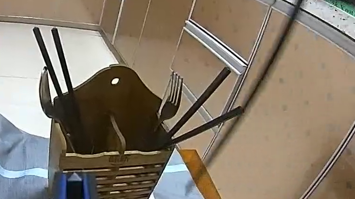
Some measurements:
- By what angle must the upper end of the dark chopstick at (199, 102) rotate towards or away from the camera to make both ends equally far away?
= turn it away from the camera by 13 degrees
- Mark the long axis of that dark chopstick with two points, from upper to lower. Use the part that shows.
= (228, 68) and (168, 136)
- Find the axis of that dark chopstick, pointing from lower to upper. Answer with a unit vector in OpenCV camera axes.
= [0.64, -0.72, -0.26]
